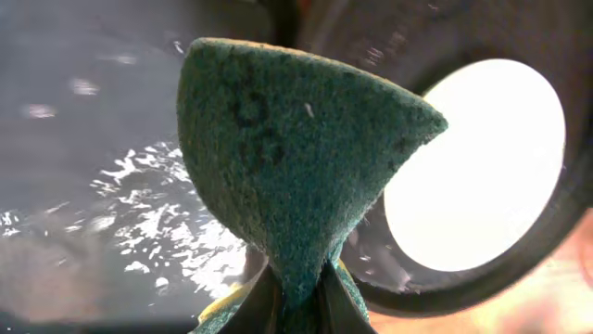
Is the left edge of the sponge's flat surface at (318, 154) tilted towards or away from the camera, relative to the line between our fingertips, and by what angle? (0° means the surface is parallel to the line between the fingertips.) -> 7° towards.
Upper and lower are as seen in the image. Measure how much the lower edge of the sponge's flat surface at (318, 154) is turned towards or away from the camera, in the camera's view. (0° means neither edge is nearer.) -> 3° away.
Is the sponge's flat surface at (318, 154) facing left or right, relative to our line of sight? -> Right.
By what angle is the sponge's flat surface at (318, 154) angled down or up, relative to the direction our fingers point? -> 21° up.
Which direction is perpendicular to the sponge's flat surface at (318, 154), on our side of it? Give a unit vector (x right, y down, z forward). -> [0.11, 0.09, -0.99]
